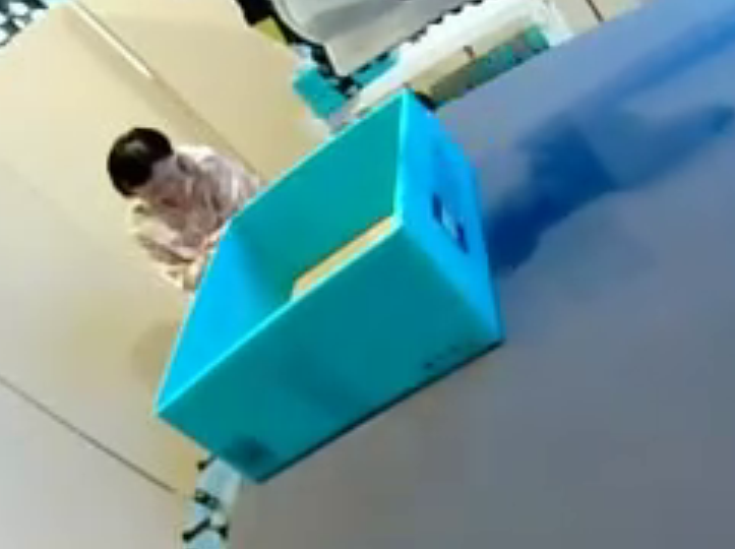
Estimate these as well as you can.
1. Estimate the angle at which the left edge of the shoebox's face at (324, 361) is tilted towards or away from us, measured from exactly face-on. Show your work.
Normal (right, down, forward): x=-0.01, y=0.57, z=-0.82
Result: away by 3°
